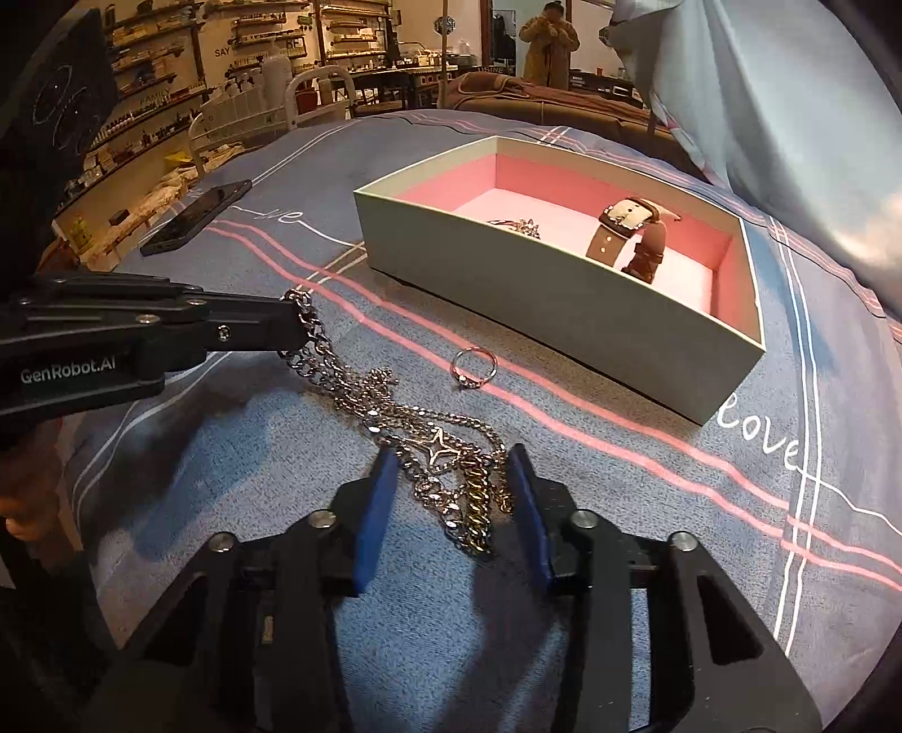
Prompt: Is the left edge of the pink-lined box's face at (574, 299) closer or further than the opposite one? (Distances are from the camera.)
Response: Further

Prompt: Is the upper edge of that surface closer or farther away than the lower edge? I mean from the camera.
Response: Closer

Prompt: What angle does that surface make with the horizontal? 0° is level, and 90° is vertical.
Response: 89°

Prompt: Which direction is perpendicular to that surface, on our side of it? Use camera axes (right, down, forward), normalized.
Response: (-0.59, 0.63, -0.50)

